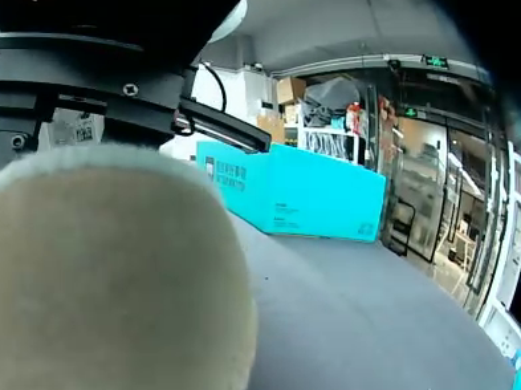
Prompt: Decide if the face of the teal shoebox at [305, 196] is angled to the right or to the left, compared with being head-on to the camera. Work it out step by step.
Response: Normal (right, down, forward): (0.48, 0.20, -0.85)
Result: To the right

